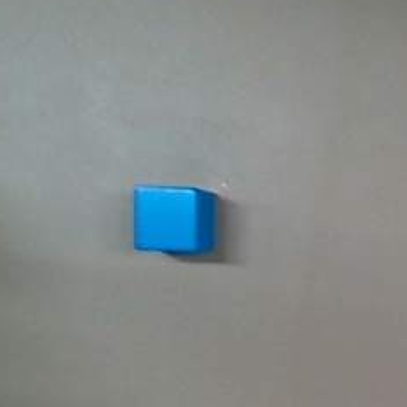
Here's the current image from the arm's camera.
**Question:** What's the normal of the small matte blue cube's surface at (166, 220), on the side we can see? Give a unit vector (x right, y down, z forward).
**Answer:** (-0.26, -0.07, -0.96)

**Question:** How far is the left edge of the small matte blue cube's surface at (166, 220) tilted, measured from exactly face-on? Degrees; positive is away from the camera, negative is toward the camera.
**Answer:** 18

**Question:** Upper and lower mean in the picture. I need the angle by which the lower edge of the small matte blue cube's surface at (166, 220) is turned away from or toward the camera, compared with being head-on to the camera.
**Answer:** 3 degrees toward

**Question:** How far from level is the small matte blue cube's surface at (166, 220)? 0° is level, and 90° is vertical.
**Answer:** 2 degrees

